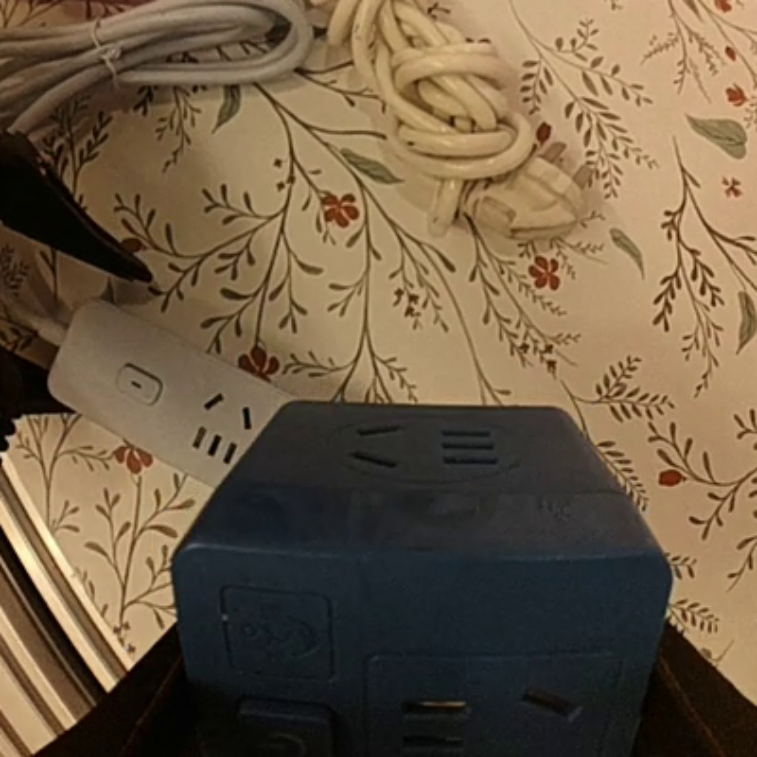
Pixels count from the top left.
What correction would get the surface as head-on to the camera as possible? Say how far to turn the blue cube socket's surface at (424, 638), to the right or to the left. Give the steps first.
Normal (right, down, forward): [-0.07, 0.19, -0.98]
Result: 0 degrees.
